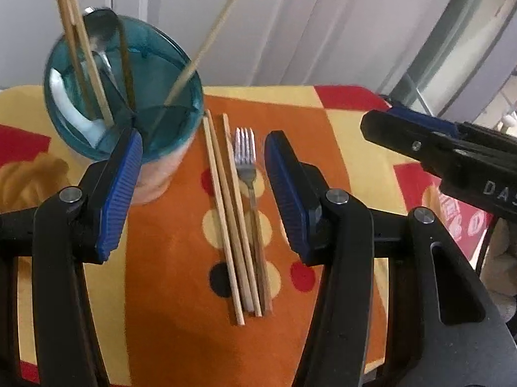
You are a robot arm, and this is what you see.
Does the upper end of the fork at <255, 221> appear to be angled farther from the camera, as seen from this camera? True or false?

True.

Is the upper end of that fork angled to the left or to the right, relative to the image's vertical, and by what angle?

Left by 8°.

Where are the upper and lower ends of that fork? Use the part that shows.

<240, 127> and <267, 313>

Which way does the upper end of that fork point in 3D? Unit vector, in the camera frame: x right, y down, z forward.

(-0.16, -0.91, 0.38)

